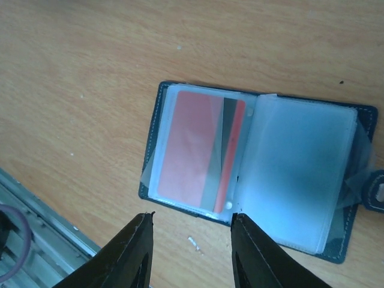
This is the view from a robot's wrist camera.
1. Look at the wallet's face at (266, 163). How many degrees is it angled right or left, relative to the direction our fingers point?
23 degrees left
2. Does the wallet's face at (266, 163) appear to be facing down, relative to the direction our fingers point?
no
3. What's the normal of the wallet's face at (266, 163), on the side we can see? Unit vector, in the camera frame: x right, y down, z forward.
[-0.36, -0.03, -0.93]
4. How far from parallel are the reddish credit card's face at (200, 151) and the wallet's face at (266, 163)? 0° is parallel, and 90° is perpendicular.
2 degrees
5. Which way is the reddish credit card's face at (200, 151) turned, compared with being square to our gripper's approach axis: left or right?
left
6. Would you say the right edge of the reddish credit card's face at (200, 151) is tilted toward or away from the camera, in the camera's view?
toward
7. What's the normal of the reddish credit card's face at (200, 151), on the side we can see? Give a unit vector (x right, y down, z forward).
[-0.32, -0.02, -0.95]
